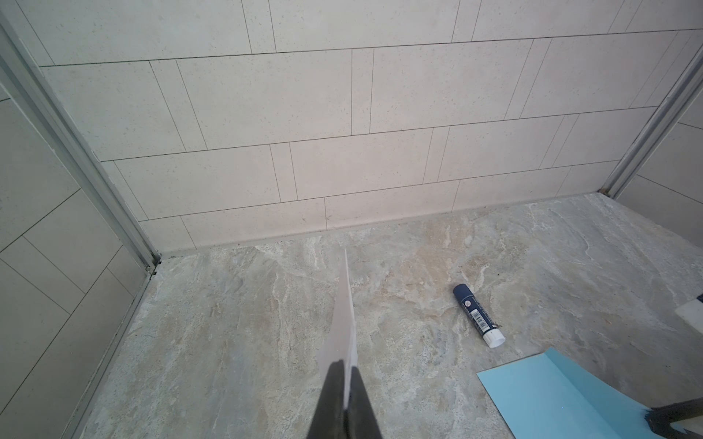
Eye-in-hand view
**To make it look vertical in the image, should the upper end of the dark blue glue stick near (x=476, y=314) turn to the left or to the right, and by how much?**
turn it 35° right

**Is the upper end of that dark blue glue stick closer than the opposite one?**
nope

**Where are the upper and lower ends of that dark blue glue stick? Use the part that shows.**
(x=457, y=285) and (x=498, y=345)

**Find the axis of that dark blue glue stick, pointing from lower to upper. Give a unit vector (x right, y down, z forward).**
x=-0.25, y=-0.58, z=0.78

